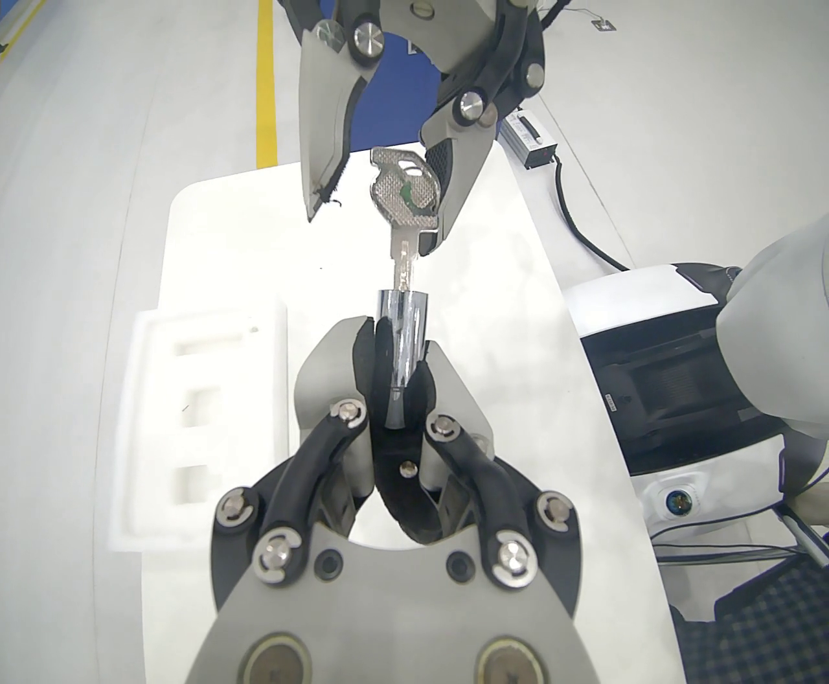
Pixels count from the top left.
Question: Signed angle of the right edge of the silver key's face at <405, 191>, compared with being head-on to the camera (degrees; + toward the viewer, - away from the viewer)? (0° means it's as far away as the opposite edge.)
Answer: -13

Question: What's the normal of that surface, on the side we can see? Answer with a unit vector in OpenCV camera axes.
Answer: x=0.24, y=0.01, z=-0.97

